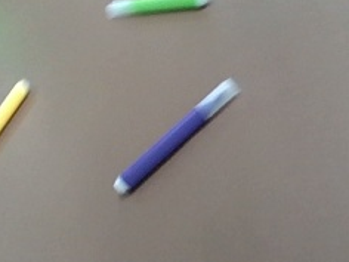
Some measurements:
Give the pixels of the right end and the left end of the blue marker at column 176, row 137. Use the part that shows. column 235, row 83 and column 117, row 191
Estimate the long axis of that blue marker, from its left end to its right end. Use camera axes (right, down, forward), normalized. x=0.74, y=-0.67, z=0.09
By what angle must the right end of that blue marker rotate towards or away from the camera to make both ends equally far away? turn it towards the camera by 5 degrees
